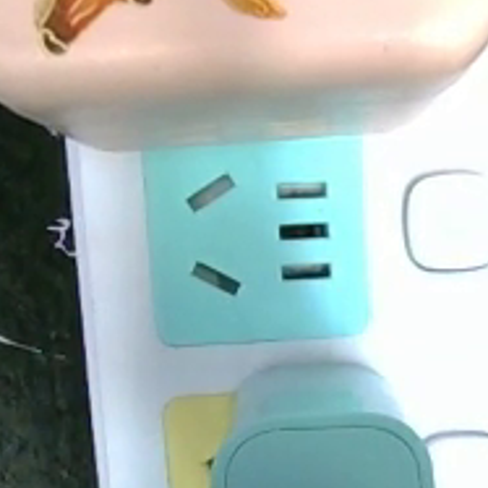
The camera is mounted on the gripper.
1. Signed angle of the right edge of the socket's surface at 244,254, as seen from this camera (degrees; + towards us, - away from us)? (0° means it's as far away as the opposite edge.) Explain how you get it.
Normal (right, down, forward): x=-0.04, y=0.01, z=-1.00
Result: 2
